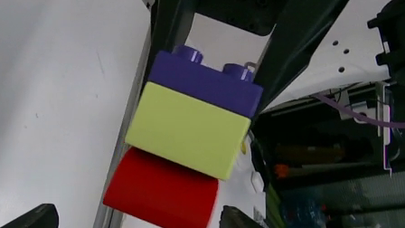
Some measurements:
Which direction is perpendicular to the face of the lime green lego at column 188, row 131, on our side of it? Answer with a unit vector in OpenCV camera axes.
x=0.08, y=-0.16, z=-0.98
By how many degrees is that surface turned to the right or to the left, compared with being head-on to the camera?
Right by 2 degrees.
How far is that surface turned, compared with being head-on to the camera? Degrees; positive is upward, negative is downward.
7
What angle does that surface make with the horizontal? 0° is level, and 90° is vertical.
61 degrees.
